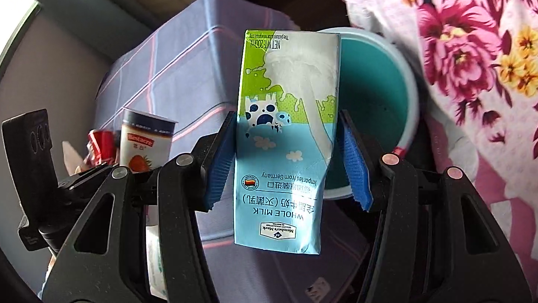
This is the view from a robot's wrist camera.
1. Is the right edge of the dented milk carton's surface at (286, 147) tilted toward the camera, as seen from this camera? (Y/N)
Y
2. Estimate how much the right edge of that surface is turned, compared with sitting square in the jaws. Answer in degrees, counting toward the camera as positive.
9
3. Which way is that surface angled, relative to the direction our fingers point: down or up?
Up
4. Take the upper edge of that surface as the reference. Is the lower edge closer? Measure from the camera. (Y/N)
N
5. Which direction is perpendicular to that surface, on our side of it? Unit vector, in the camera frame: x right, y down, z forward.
[-0.22, 0.16, -0.96]
